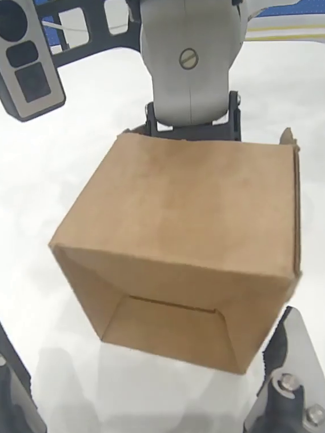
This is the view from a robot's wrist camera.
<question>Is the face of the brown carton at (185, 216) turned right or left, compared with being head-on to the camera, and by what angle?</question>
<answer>Left by 3°.</answer>
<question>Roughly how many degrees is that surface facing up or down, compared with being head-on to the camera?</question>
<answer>Up by 49°.</answer>
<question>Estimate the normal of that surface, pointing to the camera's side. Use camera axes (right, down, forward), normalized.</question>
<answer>x=-0.10, y=-0.76, z=-0.65</answer>
